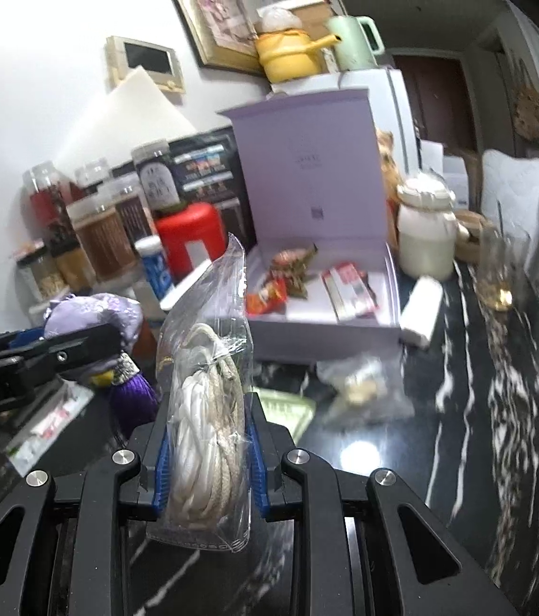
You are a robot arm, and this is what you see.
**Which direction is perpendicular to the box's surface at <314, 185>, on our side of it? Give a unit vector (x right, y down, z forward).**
[-0.30, 0.49, -0.82]

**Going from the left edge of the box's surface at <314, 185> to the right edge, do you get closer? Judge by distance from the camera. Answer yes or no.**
yes

